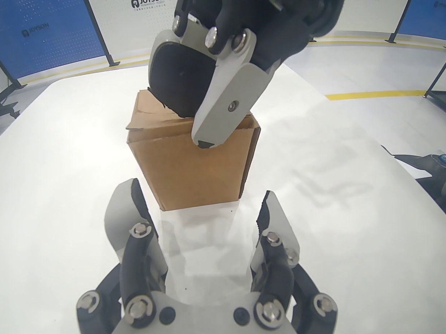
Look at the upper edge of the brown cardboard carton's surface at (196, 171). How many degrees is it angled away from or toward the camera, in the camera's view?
Toward by 40 deg
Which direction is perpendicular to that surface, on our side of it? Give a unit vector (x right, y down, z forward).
x=0.19, y=0.63, z=-0.75
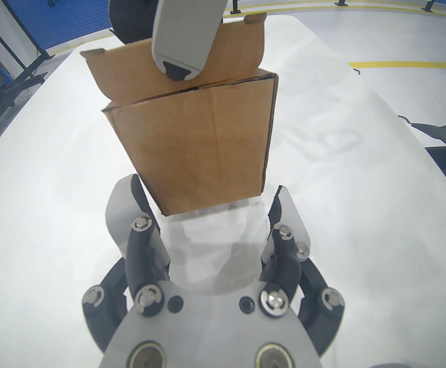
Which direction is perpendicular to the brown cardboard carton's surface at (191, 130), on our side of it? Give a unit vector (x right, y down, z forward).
x=0.22, y=0.61, z=-0.76
